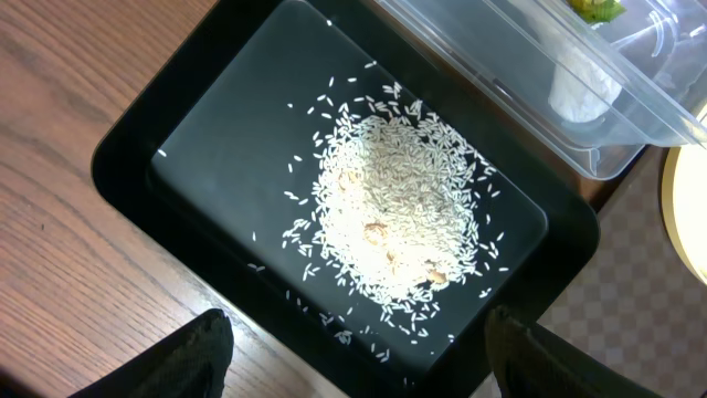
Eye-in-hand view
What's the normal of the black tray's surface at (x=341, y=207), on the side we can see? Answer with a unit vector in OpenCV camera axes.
(0.02, 0.06, -1.00)

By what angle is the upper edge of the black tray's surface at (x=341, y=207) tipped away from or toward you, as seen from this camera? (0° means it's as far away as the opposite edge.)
Toward by 5°

